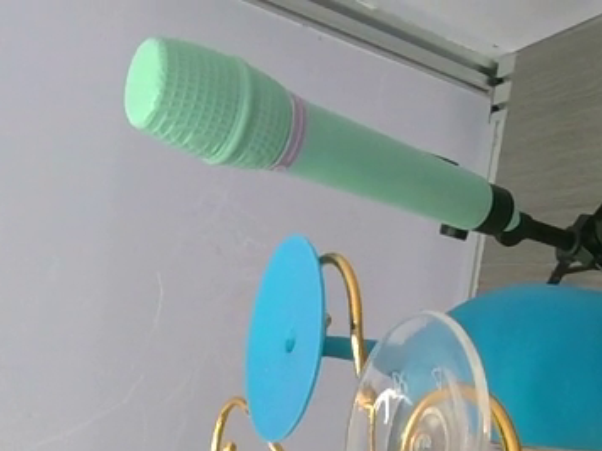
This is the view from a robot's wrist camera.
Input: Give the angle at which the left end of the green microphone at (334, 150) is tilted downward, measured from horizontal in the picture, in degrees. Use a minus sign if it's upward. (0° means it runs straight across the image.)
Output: -21
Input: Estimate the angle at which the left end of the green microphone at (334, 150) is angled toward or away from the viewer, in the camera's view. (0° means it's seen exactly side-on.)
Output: 39 deg toward
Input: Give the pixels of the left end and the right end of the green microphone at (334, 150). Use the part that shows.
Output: (128, 73) and (519, 220)
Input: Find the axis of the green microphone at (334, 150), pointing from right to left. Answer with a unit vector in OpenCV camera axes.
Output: x=-0.79, y=-0.20, z=-0.58
